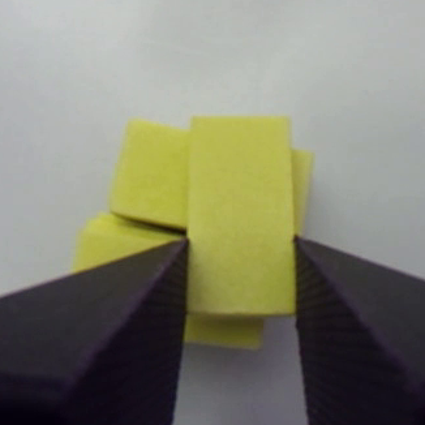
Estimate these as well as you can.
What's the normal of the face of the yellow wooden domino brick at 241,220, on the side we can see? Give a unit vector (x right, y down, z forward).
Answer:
(-0.06, -0.25, -0.97)
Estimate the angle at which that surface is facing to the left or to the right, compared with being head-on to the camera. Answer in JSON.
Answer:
{"direction": "left", "degrees": 1}
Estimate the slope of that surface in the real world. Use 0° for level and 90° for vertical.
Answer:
7°
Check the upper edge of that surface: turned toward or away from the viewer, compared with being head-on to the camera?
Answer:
Away
